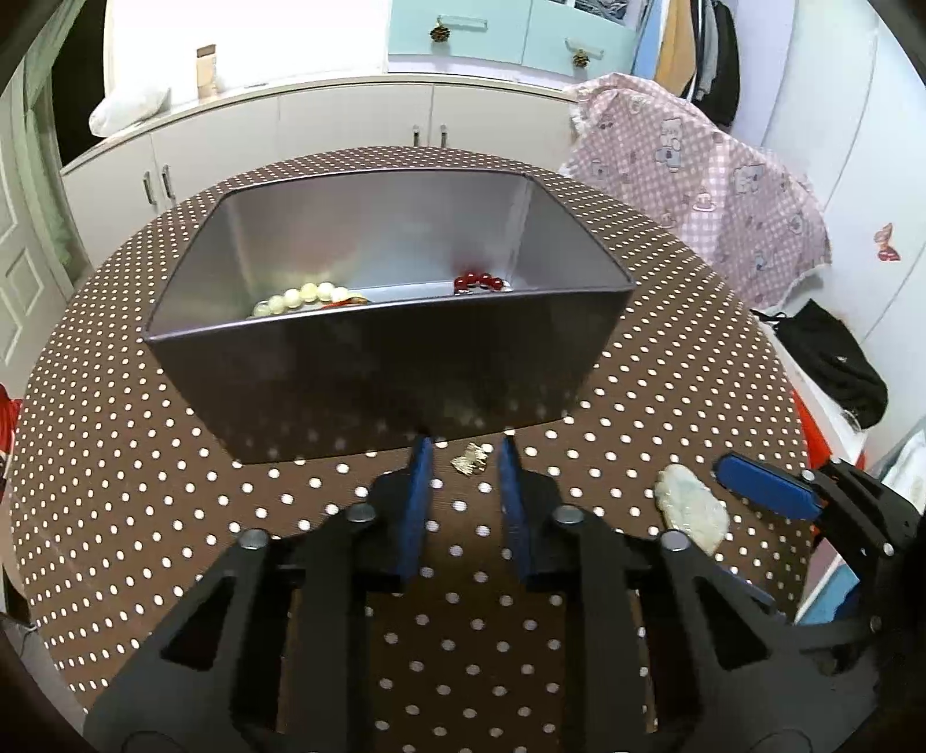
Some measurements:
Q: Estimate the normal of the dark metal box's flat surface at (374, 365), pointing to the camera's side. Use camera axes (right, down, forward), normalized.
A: [0.25, 0.77, -0.58]
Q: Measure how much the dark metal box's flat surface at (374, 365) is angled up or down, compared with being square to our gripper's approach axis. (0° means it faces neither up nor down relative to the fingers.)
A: down by 35°
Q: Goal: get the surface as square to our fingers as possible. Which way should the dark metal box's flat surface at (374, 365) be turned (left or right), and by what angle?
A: turn it left by 17°
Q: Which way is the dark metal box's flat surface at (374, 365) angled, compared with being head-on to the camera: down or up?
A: down
